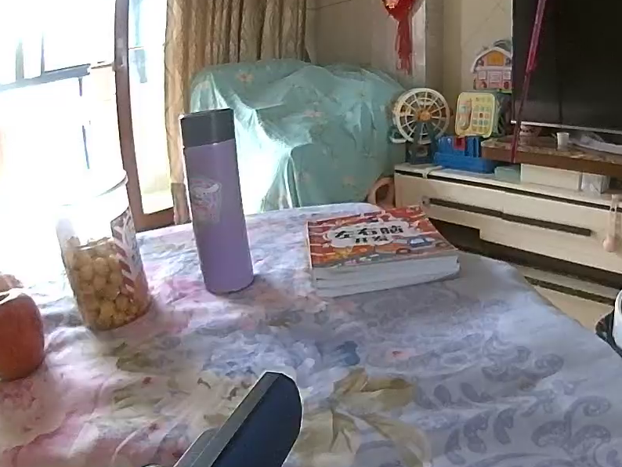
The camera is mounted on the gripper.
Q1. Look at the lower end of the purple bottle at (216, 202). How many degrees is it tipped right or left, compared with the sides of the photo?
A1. 8° right

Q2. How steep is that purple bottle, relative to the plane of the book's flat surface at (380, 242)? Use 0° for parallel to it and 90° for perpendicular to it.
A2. 88°

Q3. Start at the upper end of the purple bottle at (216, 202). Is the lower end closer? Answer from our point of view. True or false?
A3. false

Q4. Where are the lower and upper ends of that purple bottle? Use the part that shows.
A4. (231, 294) and (206, 110)

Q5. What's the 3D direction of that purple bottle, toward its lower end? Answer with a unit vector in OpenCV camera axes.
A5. [0.11, 0.95, 0.29]

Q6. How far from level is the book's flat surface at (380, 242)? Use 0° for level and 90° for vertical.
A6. 2°

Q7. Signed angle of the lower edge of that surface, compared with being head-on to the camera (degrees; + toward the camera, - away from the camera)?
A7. 70

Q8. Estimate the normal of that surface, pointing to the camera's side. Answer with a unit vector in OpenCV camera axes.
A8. [-0.10, -0.94, -0.32]

